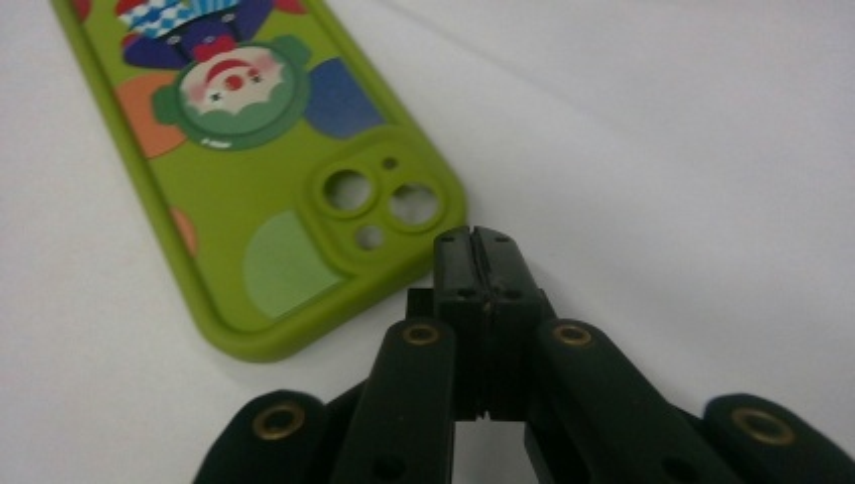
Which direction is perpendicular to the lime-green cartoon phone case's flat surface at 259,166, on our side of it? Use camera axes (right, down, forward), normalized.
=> (0.01, -0.35, -0.94)
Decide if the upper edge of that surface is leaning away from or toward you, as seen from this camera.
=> Away.
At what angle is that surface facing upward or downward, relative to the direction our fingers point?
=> Up by 38°.
